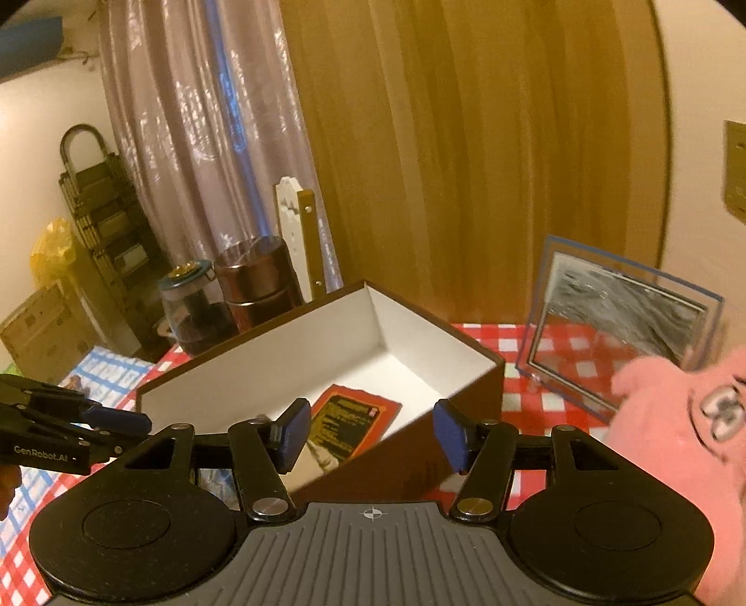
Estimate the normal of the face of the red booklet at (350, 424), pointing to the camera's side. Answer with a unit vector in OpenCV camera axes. x=-0.18, y=-0.82, z=-0.54
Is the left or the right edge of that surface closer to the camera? The right edge
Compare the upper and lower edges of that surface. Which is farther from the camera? The upper edge
